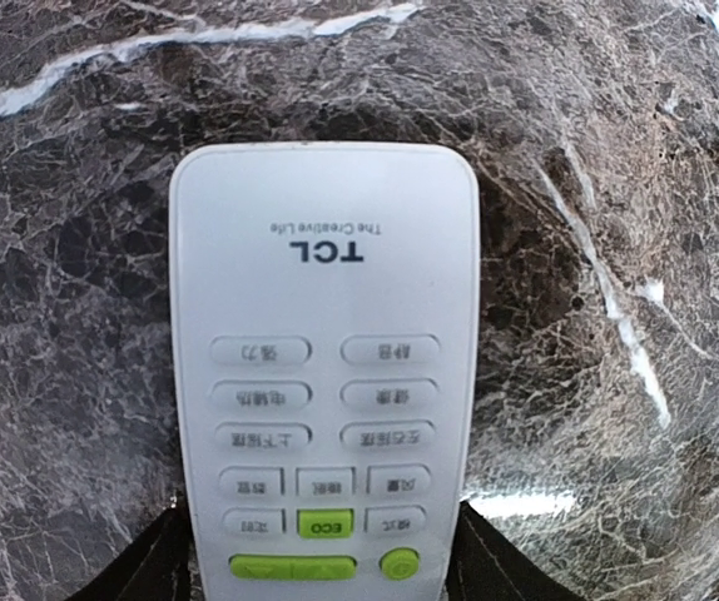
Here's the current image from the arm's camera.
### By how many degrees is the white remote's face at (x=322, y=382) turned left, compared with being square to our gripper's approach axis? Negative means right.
-1

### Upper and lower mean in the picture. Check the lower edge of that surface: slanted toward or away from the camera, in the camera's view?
Away from the camera

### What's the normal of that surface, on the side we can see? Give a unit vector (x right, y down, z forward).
x=0.12, y=0.10, z=-0.99

